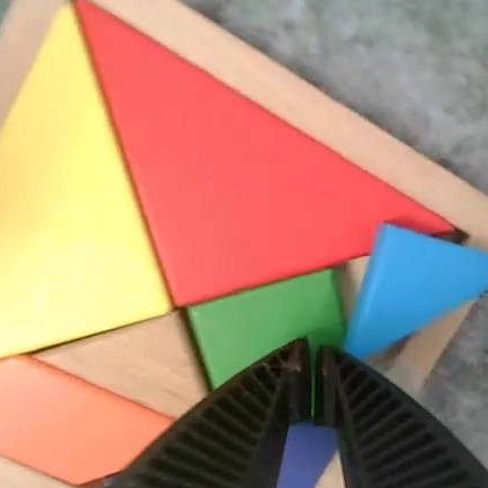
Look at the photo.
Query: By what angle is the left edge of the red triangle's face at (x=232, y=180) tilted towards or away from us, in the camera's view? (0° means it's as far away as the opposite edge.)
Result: 7 deg away from us
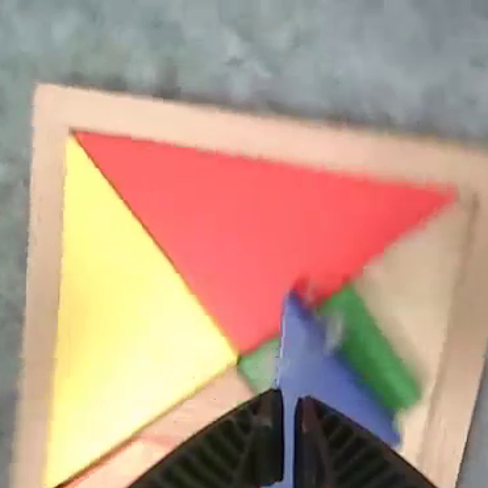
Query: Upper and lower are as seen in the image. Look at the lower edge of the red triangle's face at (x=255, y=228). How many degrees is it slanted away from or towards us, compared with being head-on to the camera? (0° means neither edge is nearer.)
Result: 5 deg away from us
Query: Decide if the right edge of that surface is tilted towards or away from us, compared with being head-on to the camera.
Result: towards us
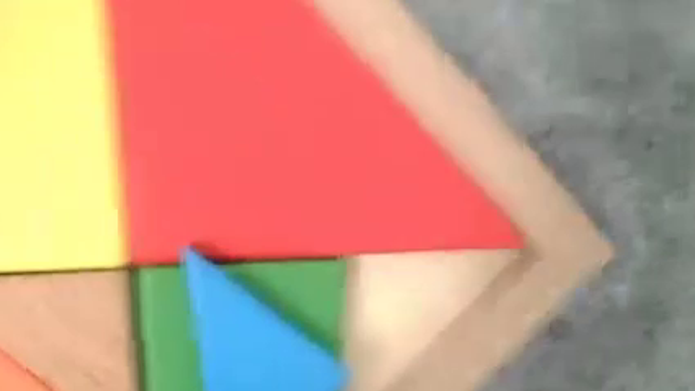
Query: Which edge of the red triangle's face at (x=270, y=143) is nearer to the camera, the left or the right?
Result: the left edge
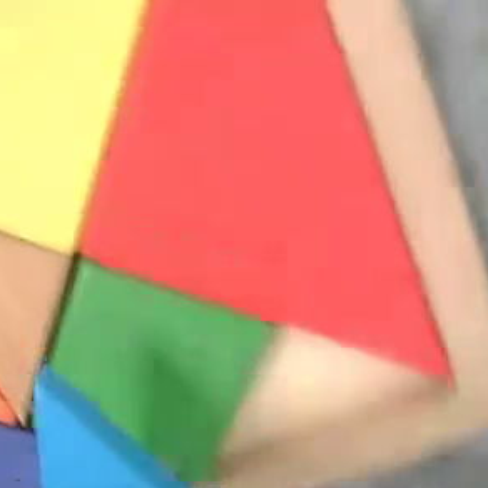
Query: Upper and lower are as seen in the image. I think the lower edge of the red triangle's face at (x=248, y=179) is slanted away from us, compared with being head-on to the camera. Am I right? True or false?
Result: true
